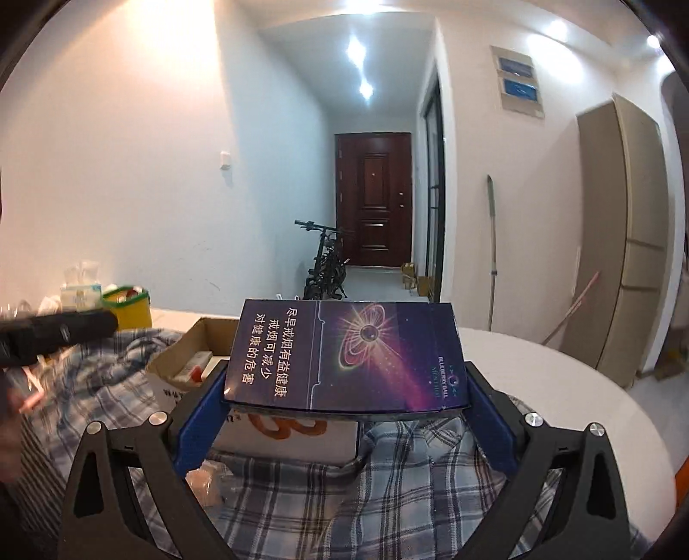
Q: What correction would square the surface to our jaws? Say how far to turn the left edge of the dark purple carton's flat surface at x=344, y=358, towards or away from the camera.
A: turn it 1 degree towards the camera
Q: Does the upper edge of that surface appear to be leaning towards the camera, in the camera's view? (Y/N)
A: N
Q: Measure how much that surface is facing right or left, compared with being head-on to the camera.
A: 1 degree left
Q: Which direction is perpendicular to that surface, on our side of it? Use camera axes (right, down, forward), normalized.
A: (-0.01, -0.64, -0.77)
